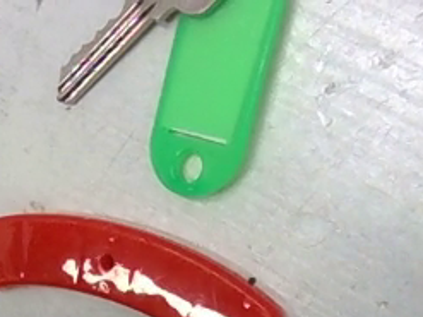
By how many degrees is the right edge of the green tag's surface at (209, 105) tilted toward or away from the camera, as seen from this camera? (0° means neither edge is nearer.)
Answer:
27° toward
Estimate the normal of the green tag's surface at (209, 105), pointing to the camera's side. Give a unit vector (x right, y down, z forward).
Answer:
x=-0.45, y=-0.11, z=-0.89
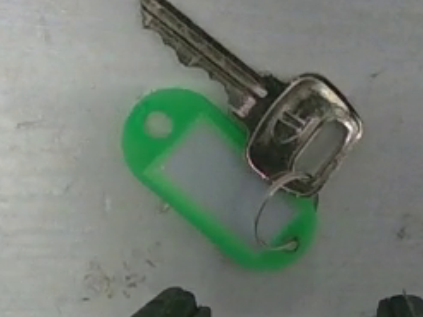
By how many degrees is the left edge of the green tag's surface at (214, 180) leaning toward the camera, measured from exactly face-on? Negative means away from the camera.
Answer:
3
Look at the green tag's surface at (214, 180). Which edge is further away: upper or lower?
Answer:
Lower
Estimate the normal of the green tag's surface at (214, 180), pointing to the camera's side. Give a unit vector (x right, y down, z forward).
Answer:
x=0.04, y=0.30, z=-0.95
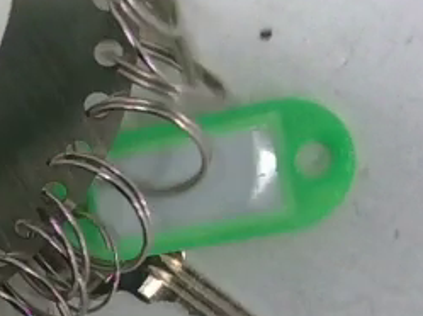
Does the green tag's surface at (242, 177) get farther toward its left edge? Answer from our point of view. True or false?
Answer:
False
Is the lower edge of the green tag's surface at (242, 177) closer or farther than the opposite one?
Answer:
Farther
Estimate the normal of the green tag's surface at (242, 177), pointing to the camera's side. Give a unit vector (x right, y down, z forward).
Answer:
x=0.11, y=0.19, z=-0.98
